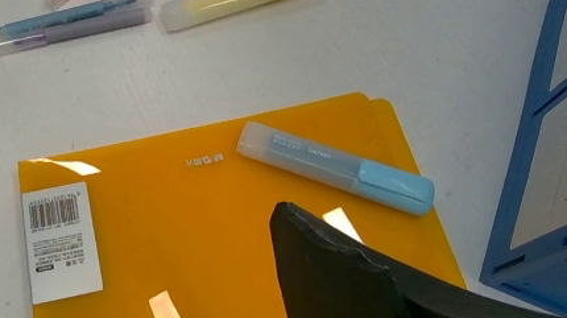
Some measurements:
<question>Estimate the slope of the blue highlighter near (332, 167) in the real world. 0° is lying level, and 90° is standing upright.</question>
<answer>1 degree</answer>
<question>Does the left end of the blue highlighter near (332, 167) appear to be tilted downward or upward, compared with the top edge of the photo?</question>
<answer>Up</answer>
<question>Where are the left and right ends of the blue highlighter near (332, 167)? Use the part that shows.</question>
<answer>(241, 135) and (433, 204)</answer>
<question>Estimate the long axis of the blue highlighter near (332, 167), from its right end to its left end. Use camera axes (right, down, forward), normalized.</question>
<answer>(-0.94, -0.35, 0.04)</answer>
